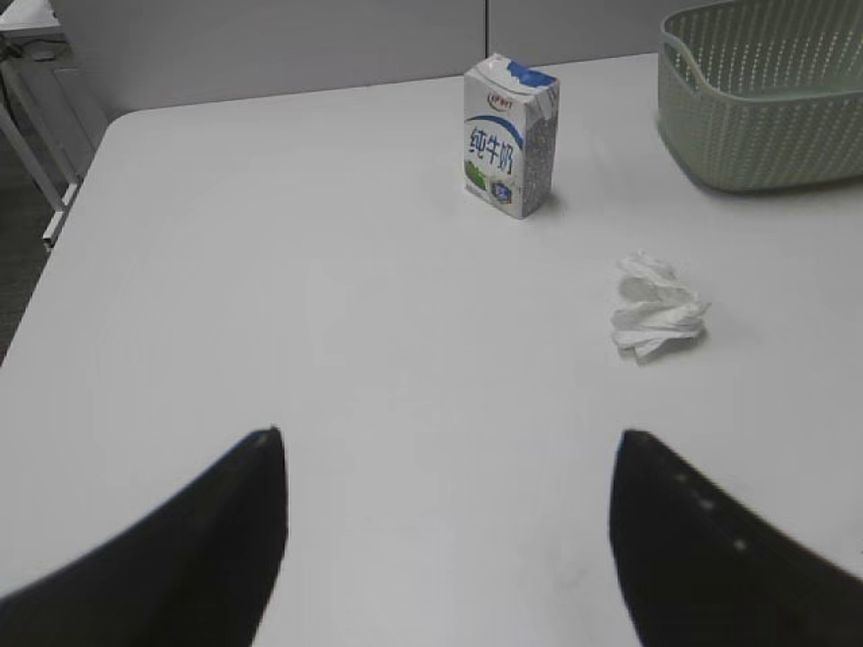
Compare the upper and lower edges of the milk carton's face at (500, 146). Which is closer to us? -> Upper.
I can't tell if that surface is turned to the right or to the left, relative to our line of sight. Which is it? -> Left.
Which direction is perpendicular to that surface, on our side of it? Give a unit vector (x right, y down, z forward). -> x=-0.74, y=0.52, z=-0.42
